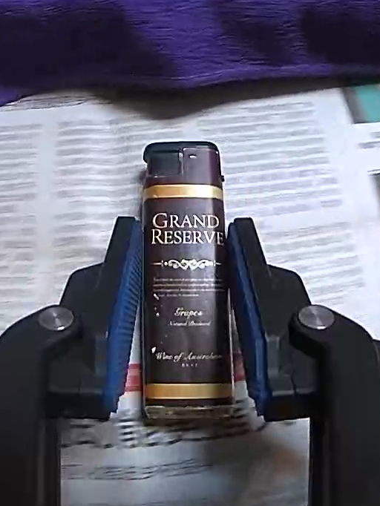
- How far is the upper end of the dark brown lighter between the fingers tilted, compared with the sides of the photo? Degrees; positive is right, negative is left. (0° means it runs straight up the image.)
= 0
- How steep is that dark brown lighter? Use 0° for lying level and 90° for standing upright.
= 3 degrees
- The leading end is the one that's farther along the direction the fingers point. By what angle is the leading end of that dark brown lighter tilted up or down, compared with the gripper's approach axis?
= 42 degrees up
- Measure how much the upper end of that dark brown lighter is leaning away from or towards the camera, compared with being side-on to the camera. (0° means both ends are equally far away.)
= 14 degrees away from the camera
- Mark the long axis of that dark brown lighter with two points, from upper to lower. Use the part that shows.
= (183,141) and (184,417)
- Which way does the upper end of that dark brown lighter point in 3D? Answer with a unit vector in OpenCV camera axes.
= (-0.01, -0.96, 0.28)
